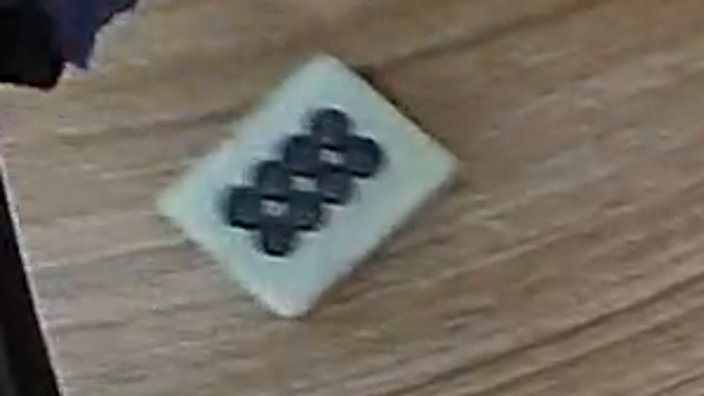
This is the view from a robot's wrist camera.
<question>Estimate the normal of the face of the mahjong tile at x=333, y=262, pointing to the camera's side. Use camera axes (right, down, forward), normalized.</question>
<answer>x=-0.10, y=-0.07, z=-0.99</answer>
